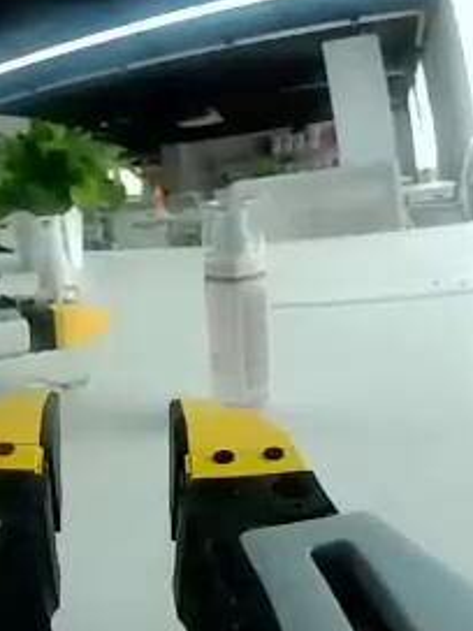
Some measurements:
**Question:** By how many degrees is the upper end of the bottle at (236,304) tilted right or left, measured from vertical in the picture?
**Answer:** Left by 3°

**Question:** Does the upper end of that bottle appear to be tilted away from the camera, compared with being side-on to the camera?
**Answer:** No

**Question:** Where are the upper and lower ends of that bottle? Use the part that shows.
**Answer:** (230,201) and (240,406)

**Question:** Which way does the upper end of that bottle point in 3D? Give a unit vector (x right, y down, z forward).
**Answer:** x=-0.06, y=-0.97, z=-0.24

